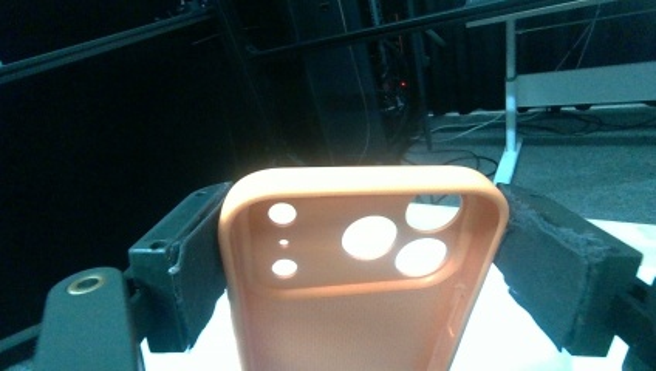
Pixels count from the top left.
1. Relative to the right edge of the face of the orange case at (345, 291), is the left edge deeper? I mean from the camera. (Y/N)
N
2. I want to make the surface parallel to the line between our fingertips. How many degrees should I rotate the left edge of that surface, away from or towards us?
Turn it away from us by 4 degrees
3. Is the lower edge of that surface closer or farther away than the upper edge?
Farther away
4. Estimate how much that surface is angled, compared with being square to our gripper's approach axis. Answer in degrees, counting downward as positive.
4
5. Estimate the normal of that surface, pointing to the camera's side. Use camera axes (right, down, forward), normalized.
[0.07, 0.37, -0.93]
